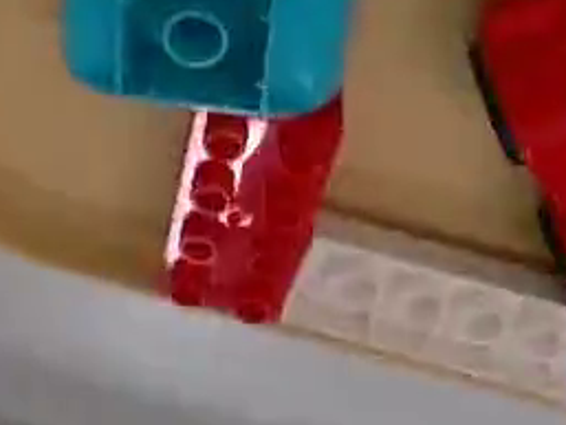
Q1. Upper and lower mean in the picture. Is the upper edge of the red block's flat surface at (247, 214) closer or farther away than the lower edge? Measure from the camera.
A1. closer

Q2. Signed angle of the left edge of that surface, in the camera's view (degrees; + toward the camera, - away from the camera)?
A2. -5

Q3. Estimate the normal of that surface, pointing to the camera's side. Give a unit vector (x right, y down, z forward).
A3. x=-0.03, y=0.66, z=-0.75

